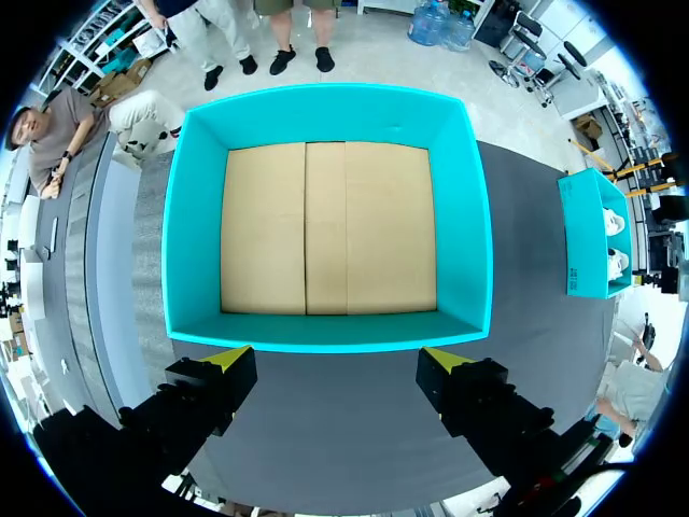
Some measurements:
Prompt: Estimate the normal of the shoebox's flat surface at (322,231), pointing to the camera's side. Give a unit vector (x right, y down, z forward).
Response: (0.05, -0.03, -1.00)

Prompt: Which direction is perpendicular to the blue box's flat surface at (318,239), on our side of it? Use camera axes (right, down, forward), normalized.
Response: (0.05, -0.03, -1.00)

